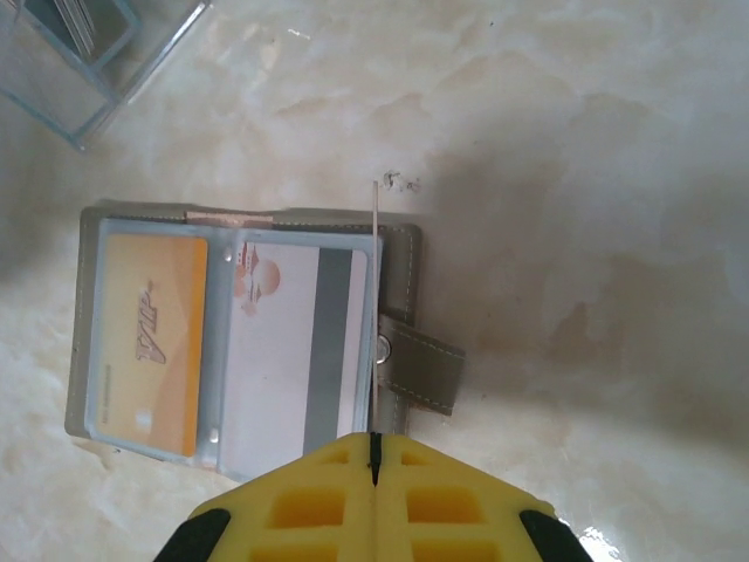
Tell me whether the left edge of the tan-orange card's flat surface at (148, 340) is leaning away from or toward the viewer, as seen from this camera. Away from the viewer.
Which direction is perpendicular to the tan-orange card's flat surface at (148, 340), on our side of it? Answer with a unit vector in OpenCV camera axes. [-0.37, -0.02, -0.93]
